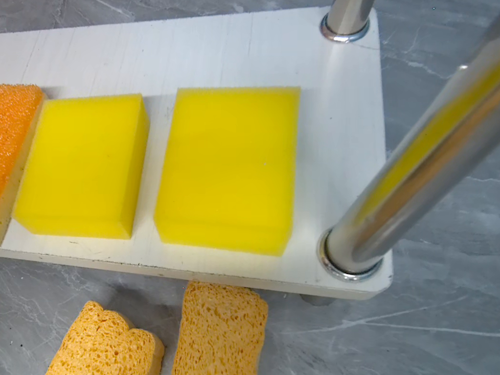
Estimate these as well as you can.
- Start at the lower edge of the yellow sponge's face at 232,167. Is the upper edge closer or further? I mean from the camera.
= Further
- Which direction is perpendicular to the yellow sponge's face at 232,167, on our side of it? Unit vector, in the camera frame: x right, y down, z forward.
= x=0.06, y=-0.51, z=-0.86
